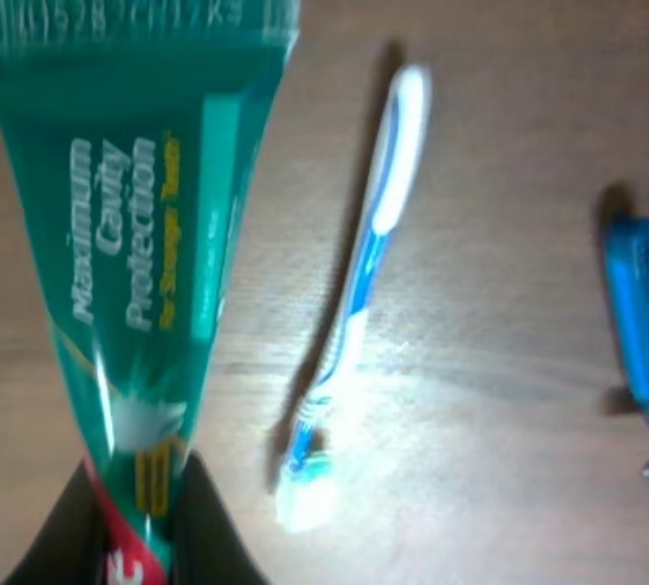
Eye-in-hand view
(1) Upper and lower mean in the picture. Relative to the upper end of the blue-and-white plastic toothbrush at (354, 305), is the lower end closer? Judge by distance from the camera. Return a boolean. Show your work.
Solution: Ends: lower (286, 529); upper (424, 66)
Axis, upper to lower (right, down, forward): [-0.21, 0.86, 0.46]
Result: False
